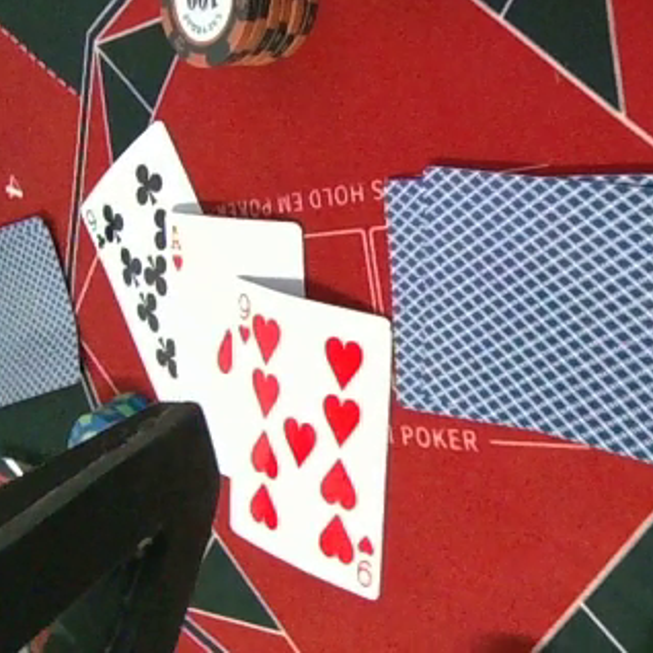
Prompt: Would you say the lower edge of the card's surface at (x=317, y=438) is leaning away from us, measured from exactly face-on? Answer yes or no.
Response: yes

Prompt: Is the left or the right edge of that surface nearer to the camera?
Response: the right edge

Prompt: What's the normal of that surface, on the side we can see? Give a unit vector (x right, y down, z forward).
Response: [-0.69, 0.25, -0.68]

